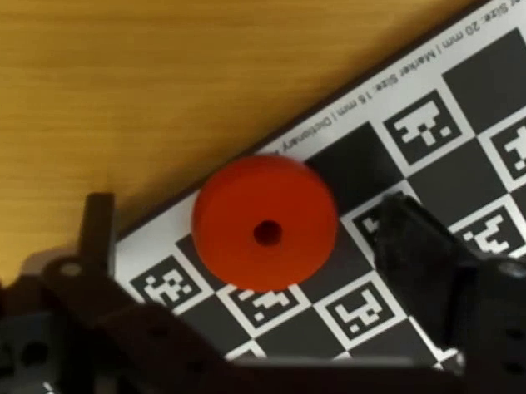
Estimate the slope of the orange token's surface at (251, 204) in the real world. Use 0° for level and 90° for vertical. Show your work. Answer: Normal (right, down, forward): (0.18, 0.39, -0.90)
Up: (0.22, 0.47, -0.85)
Result: 6°
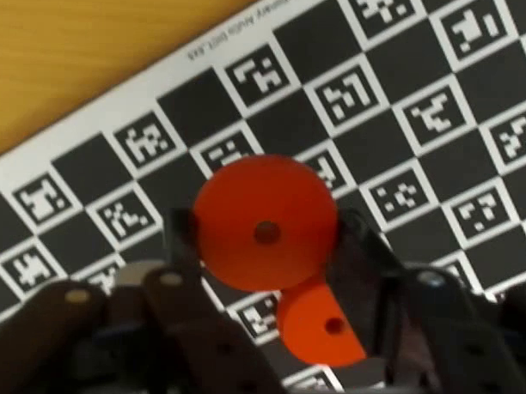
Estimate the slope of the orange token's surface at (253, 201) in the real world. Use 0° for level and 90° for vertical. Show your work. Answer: Normal (right, down, forward): (0.14, 0.17, -0.97)
Up: (0.13, 0.44, -0.89)
Result: 16°
